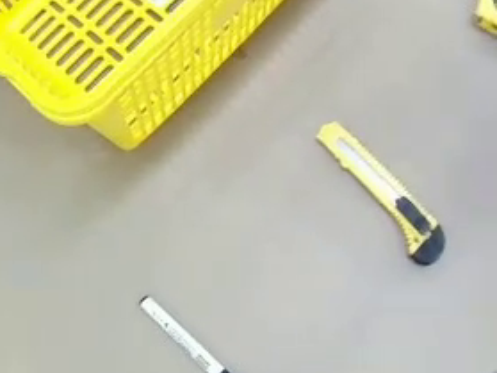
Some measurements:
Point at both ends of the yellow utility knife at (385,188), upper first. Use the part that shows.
(324,125) and (441,254)
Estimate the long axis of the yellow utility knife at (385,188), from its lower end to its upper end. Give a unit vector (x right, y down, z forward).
(-0.68, -0.69, 0.25)
